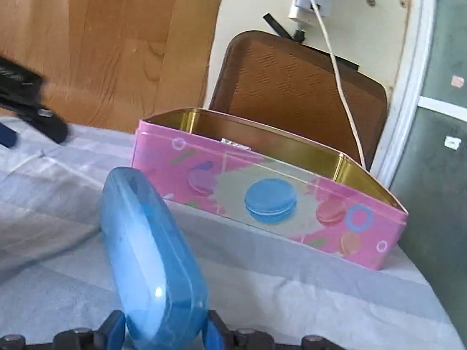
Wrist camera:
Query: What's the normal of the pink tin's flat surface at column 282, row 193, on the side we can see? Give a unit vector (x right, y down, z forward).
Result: [-0.08, 0.26, -0.96]
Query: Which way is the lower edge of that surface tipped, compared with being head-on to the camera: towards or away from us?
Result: away from us
